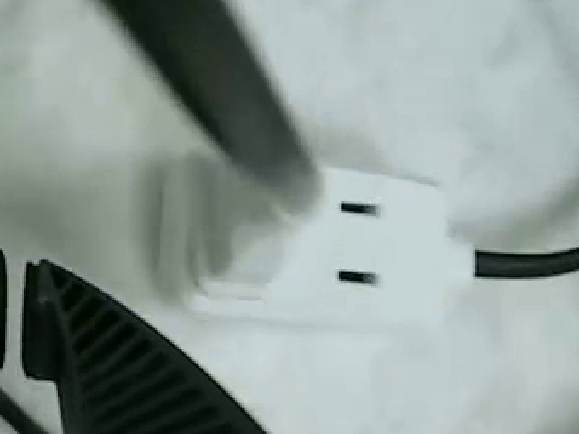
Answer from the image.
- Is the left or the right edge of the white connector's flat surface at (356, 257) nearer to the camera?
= Left
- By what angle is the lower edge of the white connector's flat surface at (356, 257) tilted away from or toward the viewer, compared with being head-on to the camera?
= 5 deg toward
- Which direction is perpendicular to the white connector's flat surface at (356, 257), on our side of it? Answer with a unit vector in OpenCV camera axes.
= [0.35, -0.13, -0.93]
